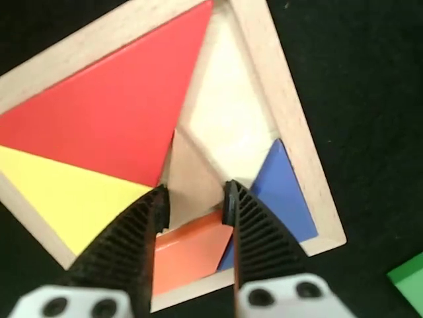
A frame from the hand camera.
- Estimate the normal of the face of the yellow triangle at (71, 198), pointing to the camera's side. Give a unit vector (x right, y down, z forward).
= x=0.04, y=0.47, z=-0.88
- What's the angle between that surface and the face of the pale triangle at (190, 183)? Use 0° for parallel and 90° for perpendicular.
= 1 degree.
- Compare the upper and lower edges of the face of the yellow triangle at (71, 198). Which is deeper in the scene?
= Lower.
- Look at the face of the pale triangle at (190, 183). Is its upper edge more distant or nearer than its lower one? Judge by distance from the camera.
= Nearer.
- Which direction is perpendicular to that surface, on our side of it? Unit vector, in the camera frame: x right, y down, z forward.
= x=0.05, y=0.47, z=-0.88
